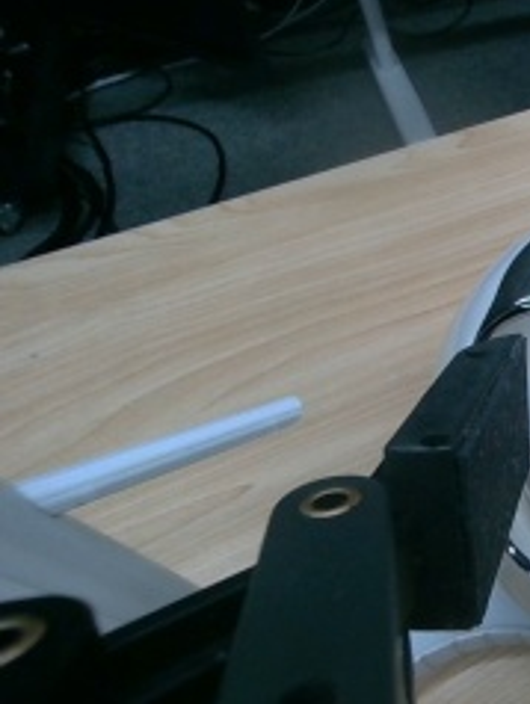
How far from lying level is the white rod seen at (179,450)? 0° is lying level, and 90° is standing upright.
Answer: 36°
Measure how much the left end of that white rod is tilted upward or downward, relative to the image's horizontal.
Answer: 19° downward
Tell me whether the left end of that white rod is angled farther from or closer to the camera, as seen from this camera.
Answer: Closer to the camera
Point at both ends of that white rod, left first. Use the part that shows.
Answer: (24,504) and (302,407)
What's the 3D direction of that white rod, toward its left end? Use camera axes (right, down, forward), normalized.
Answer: x=-0.79, y=0.22, z=-0.58
